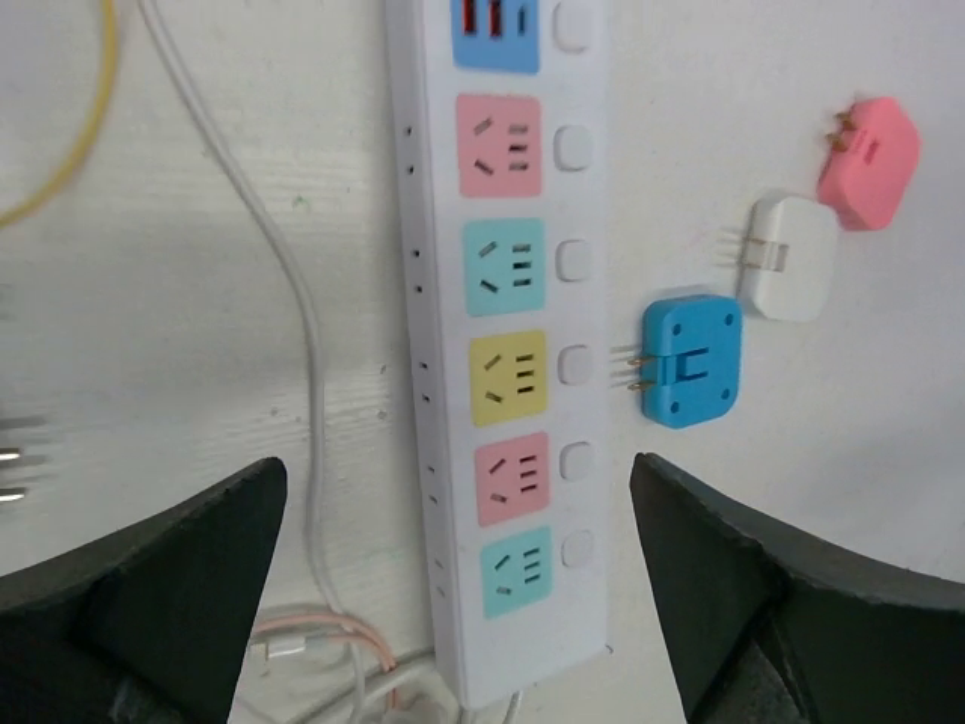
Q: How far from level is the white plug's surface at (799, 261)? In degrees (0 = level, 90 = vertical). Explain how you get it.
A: Normal (right, down, forward): (0.42, 0.19, -0.89)
Up: (0.45, 0.19, -0.87)
Result: 1°
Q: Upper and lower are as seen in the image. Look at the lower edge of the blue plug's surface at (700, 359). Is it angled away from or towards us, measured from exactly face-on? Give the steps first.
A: Normal (right, down, forward): (0.44, 0.19, -0.88)
Result: Away from us
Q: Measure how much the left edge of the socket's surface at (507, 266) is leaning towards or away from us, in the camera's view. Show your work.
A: Normal (right, down, forward): (0.46, 0.18, -0.87)
Result: Towards us by 30°
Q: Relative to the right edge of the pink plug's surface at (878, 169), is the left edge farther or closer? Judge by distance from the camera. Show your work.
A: Normal (right, down, forward): (0.42, 0.19, -0.89)
Result: Closer
